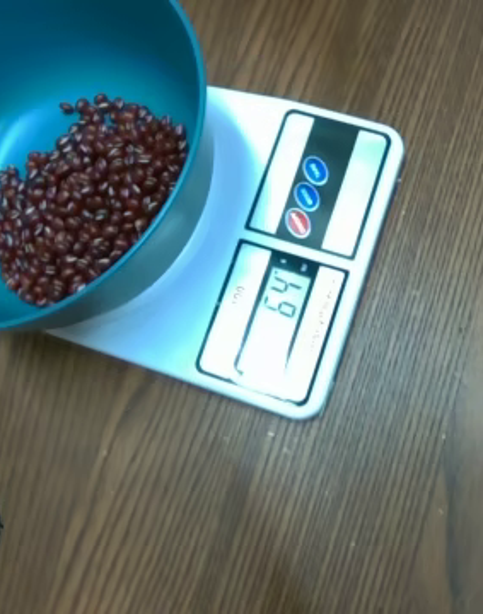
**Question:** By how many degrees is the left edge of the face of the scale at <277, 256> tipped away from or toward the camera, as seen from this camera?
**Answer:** Away by 6 degrees.

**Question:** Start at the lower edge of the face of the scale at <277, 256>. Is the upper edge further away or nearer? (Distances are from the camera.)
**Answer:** Further away.

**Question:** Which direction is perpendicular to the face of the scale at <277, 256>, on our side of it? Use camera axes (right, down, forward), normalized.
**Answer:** x=-0.16, y=-0.21, z=-0.97

